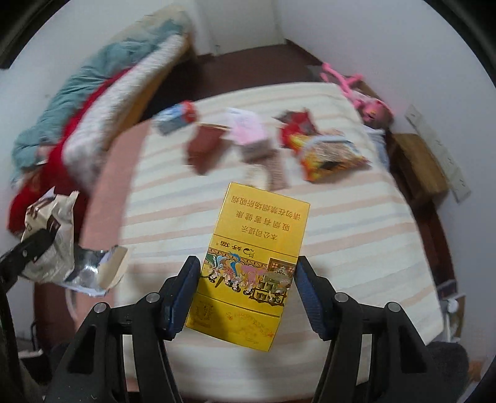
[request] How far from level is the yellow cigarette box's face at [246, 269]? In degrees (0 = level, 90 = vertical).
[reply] 12 degrees
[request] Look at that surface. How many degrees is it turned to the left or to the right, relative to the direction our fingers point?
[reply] 5 degrees left
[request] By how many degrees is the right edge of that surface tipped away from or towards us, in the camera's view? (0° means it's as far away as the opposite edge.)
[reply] 4 degrees towards
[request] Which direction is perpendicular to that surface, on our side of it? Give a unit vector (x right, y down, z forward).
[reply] [-0.06, -0.33, -0.94]
